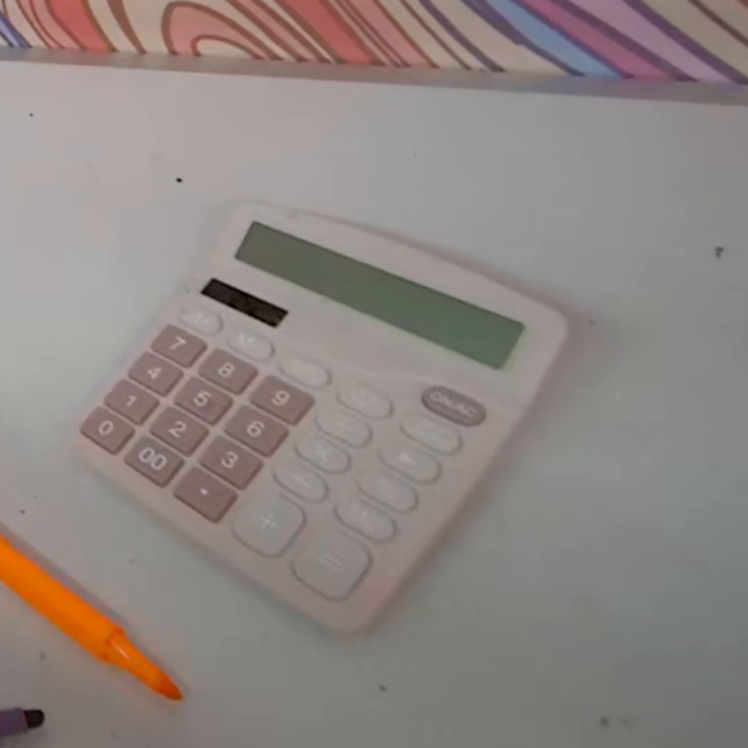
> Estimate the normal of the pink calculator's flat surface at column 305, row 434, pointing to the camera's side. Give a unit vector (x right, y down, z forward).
[-0.03, -0.54, -0.84]
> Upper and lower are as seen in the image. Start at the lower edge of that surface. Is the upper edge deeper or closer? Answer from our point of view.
deeper
